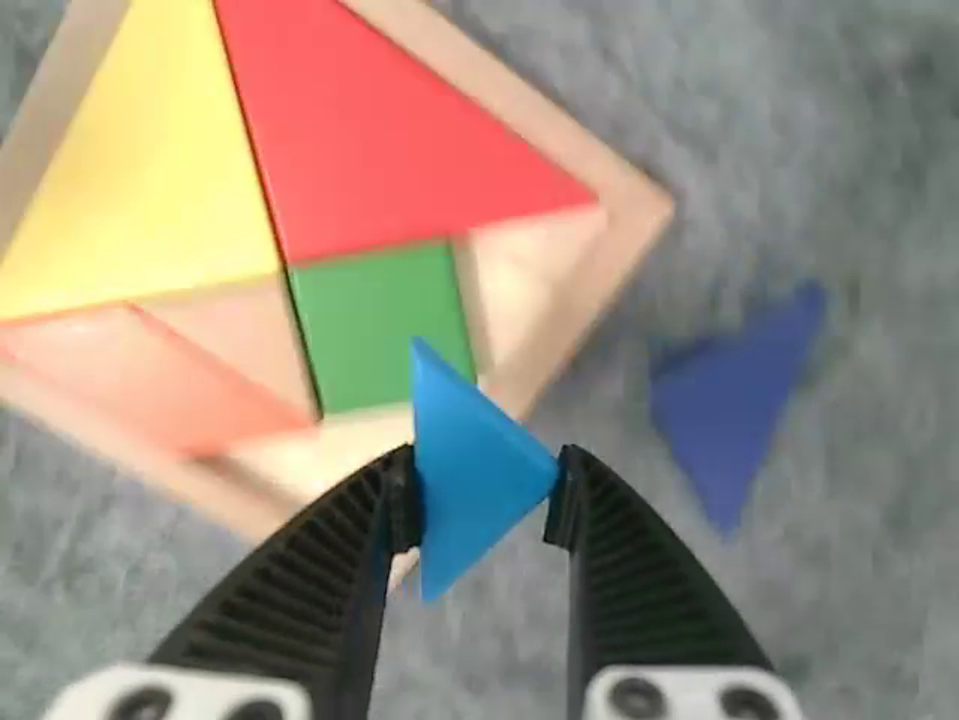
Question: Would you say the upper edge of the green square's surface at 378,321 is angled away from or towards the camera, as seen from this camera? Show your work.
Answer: Normal (right, down, forward): (0.01, 0.24, -0.97)
Result: Towards

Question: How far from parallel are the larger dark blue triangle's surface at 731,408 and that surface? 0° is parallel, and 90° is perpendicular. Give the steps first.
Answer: Normal (right, down, forward): (0.06, 0.30, -0.95)
Other normal: (0.01, 0.24, -0.97)
Result: 5 deg

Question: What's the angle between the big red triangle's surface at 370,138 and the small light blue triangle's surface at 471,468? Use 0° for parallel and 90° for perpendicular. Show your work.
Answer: Normal (right, down, forward): (0.02, 0.25, -0.97)
Other normal: (-0.08, 0.34, -0.94)
Result: 8 deg

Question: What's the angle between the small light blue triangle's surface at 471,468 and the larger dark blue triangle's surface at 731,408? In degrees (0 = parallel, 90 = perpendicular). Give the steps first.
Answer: Normal (right, down, forward): (-0.08, 0.34, -0.94)
Other normal: (0.06, 0.30, -0.95)
Result: 8 deg

